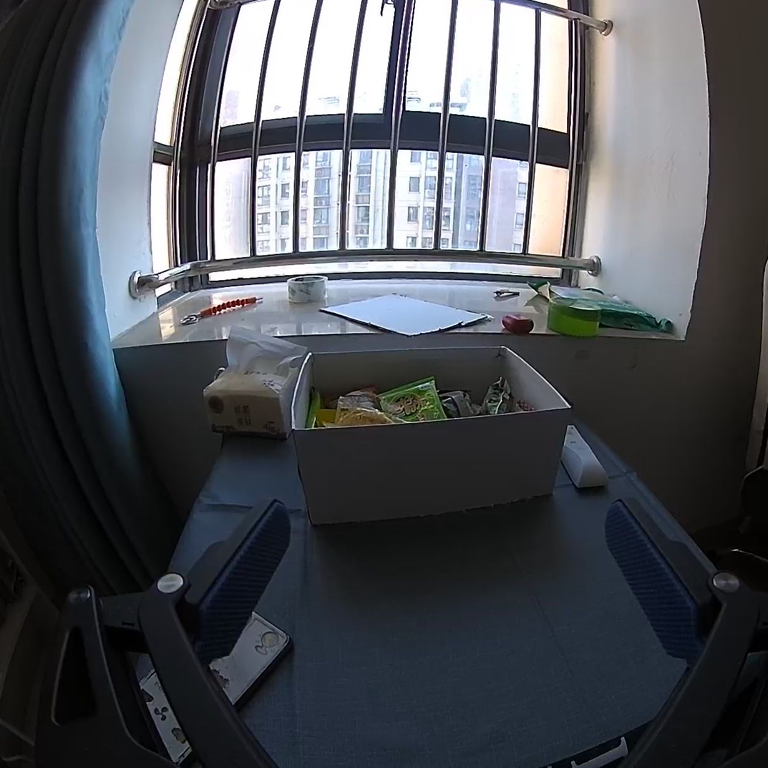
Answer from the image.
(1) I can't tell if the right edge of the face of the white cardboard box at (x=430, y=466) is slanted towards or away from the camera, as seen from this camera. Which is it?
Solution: Away.
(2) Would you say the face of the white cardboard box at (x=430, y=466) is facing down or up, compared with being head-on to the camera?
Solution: Down.
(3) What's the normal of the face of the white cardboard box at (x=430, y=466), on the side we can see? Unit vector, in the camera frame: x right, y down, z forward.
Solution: x=0.11, y=0.41, z=-0.91
